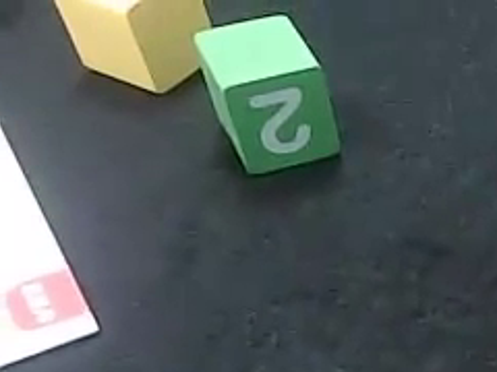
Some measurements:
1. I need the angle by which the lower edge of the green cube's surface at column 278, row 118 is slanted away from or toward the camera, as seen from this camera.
28 deg away
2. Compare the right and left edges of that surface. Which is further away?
Right
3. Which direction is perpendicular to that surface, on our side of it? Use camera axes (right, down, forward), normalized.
x=0.20, y=0.50, z=-0.84
